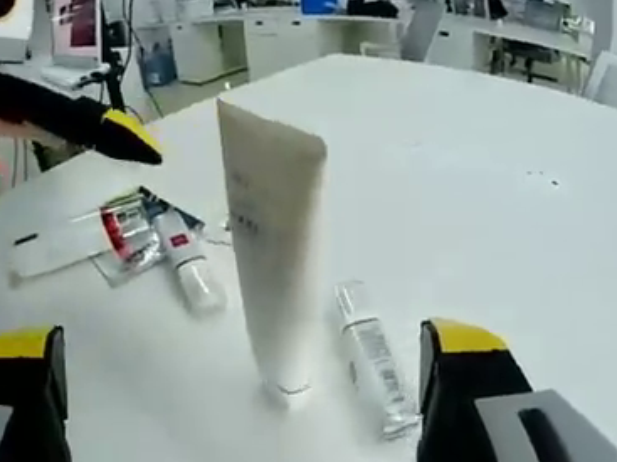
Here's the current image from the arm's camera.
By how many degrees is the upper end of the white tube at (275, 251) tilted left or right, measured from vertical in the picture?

4 deg left

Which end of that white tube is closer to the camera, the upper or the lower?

upper

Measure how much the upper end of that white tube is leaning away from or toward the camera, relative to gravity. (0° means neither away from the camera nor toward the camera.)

4 deg away

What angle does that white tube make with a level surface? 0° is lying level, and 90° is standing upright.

86 deg

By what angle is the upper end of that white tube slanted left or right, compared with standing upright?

1 deg right

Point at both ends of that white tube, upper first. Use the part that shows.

(263, 95) and (283, 406)

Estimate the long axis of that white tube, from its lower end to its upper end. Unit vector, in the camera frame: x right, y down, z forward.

[-0.01, -0.82, -0.57]

